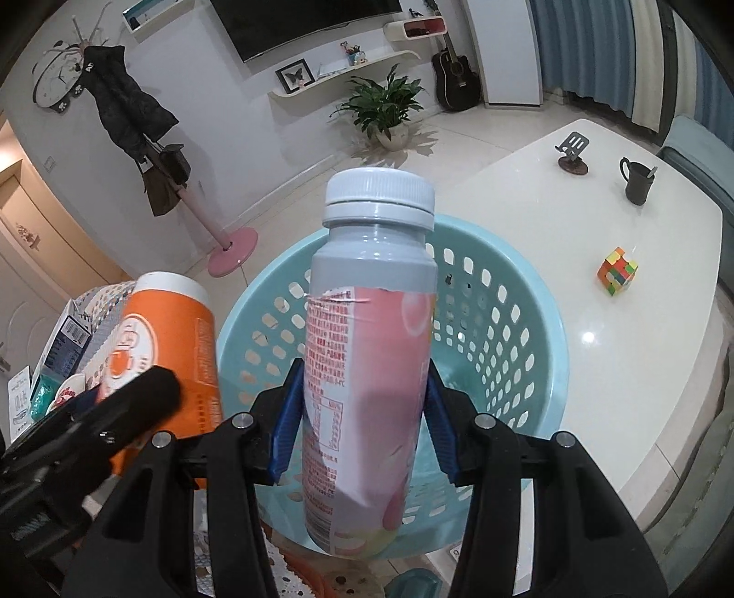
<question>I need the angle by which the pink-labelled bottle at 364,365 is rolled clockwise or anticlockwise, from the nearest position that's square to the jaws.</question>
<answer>5° clockwise</answer>
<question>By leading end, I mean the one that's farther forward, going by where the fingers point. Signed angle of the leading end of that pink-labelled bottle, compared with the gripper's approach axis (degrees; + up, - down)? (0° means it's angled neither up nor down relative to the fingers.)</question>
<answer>75</answer>
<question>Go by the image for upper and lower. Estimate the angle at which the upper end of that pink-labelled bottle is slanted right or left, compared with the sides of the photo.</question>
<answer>5° right</answer>
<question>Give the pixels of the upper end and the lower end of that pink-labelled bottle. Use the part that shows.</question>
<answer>380,167 and 347,558</answer>
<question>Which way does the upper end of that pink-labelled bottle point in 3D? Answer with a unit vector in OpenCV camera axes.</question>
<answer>(0.08, -1.00, 0.00)</answer>
